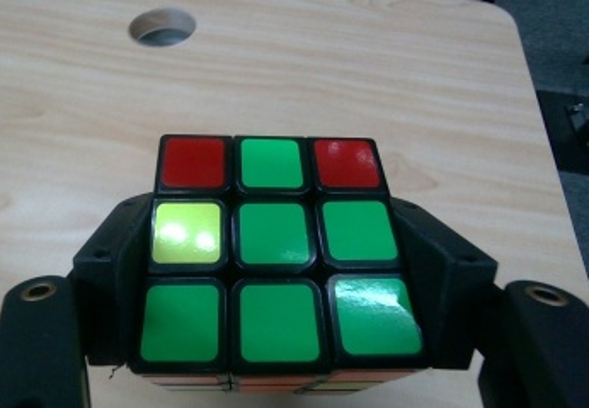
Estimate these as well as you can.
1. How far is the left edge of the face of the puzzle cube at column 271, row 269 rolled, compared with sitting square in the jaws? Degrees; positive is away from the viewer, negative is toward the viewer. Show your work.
Normal (right, down, forward): [0.13, -0.53, -0.84]
Line between the fingertips: [0.98, 0.01, 0.18]
Result: 2
